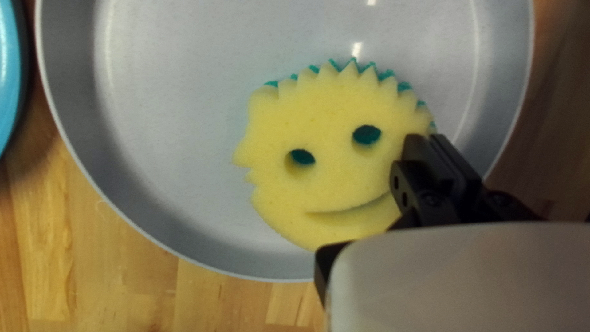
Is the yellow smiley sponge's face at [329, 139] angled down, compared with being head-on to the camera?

yes

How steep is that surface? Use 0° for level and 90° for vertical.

10°

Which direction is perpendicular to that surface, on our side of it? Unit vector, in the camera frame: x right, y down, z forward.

x=-0.08, y=0.36, z=-0.93

